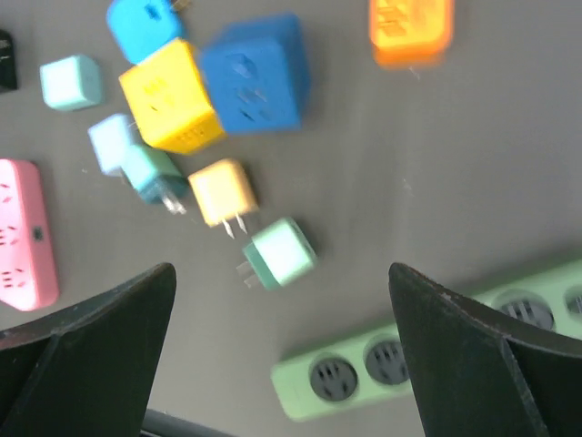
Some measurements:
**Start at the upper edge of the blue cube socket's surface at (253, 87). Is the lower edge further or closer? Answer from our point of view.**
further

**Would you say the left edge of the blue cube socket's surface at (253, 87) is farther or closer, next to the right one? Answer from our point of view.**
farther

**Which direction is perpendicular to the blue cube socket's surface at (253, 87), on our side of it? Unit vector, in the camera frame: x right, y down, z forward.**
[-0.14, 0.68, -0.71]

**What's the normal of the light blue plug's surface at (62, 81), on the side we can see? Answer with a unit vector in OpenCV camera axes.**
[-0.27, 0.03, -0.96]

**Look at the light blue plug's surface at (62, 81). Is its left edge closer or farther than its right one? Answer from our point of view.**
farther

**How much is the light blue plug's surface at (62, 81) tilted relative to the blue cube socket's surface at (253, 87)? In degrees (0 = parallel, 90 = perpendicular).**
42°

